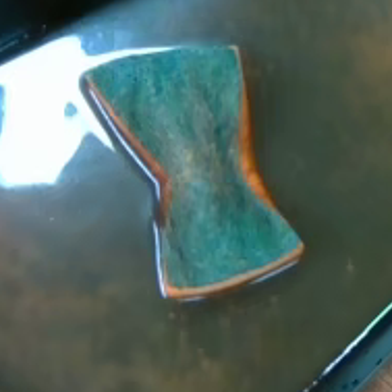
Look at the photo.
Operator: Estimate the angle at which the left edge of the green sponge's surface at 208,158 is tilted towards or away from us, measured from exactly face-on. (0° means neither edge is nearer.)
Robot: towards by 8 degrees
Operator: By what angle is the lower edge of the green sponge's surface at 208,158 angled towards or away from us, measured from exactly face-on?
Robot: towards by 7 degrees
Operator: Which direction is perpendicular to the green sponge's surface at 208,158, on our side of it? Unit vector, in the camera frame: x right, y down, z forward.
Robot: (0.11, -0.08, -0.99)
